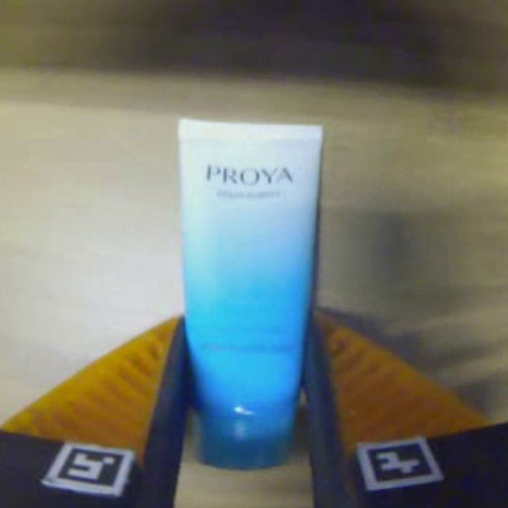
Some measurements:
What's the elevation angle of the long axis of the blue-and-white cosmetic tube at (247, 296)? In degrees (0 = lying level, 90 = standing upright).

22 degrees

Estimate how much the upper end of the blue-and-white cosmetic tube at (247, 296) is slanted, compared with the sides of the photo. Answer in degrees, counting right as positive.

1

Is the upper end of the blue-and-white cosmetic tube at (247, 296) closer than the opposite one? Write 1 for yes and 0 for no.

1

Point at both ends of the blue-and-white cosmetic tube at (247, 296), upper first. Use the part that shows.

(249, 121) and (244, 468)

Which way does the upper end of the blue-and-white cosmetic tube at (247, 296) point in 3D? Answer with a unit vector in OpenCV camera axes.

[0.01, -0.95, -0.31]

